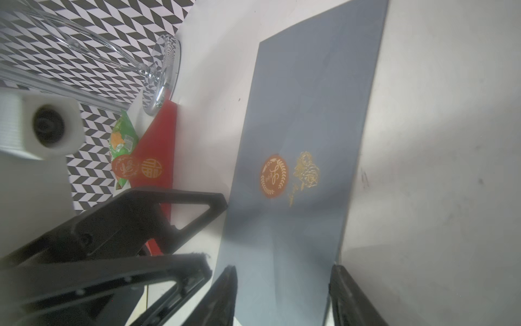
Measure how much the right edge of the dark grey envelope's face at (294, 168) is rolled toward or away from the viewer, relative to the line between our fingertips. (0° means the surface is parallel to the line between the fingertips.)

41° toward.

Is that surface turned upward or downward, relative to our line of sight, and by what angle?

11° up.

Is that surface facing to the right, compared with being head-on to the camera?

No.

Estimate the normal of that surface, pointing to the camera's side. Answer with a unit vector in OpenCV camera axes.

x=-0.71, y=-0.17, z=-0.68

